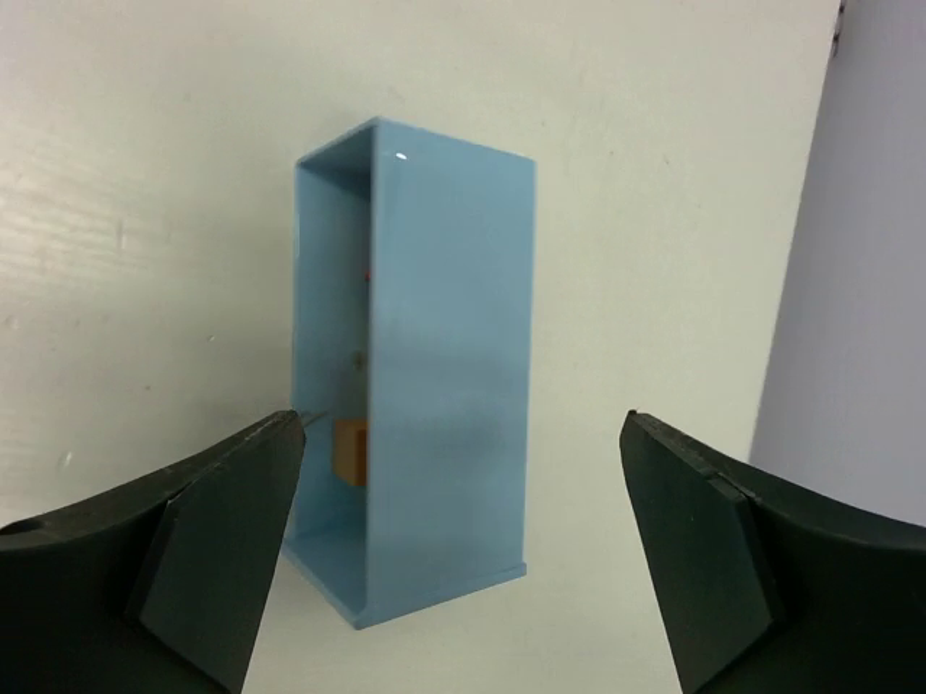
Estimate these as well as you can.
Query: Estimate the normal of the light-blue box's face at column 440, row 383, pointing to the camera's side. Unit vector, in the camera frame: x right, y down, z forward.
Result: [0.60, 0.07, -0.79]
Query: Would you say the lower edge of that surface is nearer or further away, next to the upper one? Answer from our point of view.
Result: further away
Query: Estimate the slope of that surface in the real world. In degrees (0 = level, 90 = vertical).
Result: 3 deg
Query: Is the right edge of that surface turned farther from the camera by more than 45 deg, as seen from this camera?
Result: no
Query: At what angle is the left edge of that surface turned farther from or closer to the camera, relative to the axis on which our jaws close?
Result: closer by 38 deg
